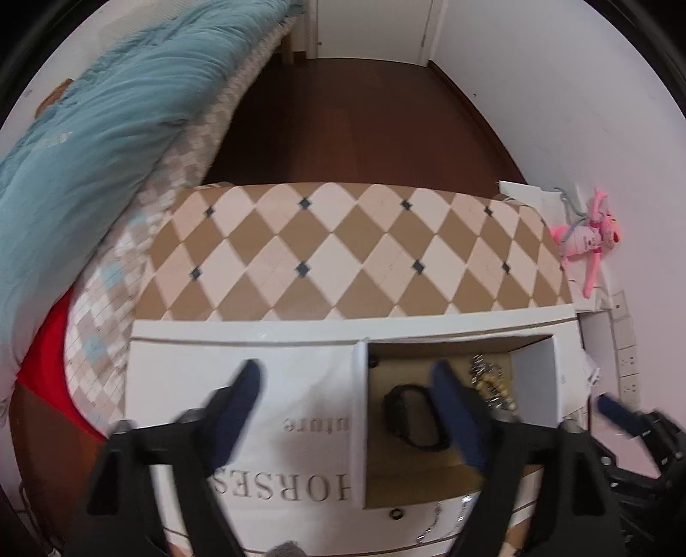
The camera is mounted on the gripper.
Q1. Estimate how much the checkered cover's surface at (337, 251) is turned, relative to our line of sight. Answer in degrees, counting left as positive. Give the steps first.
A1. Normal (right, down, forward): x=0.05, y=-0.39, z=-0.92
Result: -2

